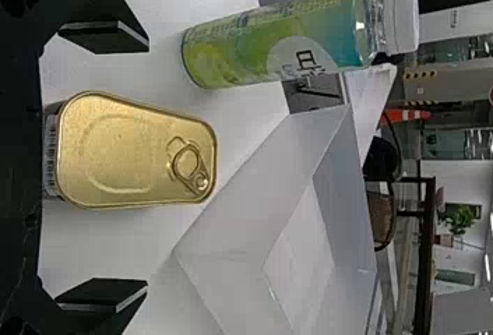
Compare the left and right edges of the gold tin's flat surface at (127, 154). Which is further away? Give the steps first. Normal (right, down, forward): (0.81, 0.01, -0.59)
Result: Right
